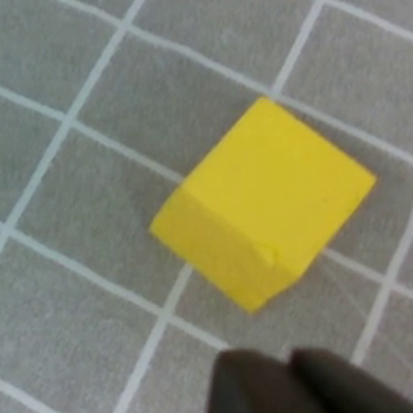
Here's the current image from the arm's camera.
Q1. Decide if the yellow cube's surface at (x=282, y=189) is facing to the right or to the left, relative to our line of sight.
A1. Right

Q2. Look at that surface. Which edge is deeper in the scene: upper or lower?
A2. Upper

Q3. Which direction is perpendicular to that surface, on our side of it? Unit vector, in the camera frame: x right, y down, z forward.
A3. x=0.27, y=-0.35, z=-0.89

